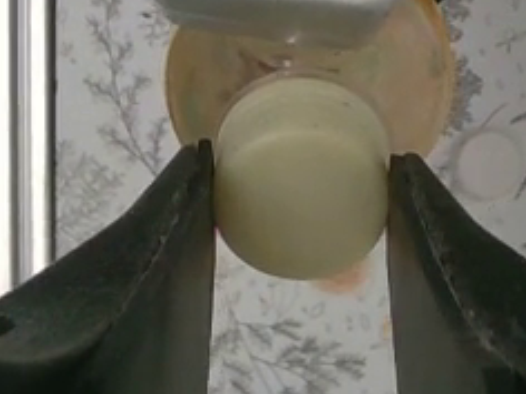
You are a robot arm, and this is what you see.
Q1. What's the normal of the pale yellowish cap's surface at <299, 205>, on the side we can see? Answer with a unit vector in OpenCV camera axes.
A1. (-0.03, 0.47, -0.88)

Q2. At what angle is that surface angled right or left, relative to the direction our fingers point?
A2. right by 2°

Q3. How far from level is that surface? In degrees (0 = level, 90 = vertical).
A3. 23°

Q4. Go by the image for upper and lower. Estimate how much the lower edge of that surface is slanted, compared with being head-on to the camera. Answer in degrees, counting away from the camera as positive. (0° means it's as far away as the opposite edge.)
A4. 29

